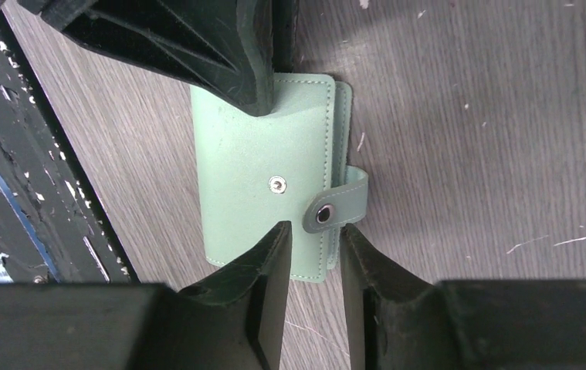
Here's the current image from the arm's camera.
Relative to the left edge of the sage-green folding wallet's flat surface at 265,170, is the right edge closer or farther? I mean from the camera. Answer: Closer
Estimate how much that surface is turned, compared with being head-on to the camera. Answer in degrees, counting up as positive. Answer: -14
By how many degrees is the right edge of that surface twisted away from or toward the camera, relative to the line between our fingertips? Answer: 13° toward the camera
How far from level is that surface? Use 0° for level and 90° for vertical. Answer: 4°
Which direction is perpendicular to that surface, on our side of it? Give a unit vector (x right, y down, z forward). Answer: x=-0.29, y=0.27, z=-0.92
